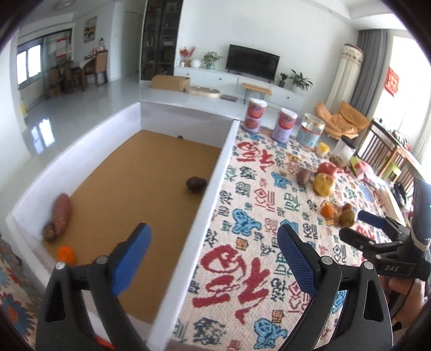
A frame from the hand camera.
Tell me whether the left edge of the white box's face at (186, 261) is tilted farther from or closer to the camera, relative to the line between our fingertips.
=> closer
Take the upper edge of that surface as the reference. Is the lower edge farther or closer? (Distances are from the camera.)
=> closer
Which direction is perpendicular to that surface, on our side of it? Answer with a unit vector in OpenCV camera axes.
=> x=0.19, y=-0.72, z=-0.67
